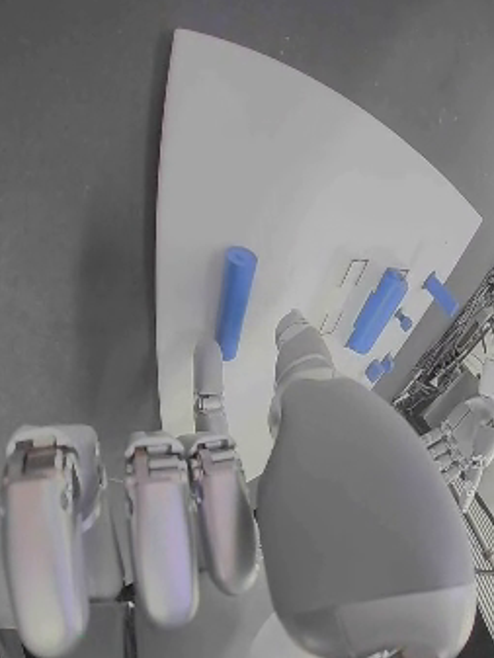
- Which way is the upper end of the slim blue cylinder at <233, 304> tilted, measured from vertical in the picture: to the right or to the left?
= To the right.
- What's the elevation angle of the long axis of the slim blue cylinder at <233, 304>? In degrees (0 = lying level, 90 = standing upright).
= 1°.
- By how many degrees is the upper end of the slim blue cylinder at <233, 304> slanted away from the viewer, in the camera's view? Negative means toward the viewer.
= -36
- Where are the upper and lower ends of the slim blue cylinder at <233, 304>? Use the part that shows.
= <243, 247> and <224, 360>
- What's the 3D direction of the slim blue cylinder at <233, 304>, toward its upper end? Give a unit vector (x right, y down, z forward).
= [0.20, -0.76, -0.62]
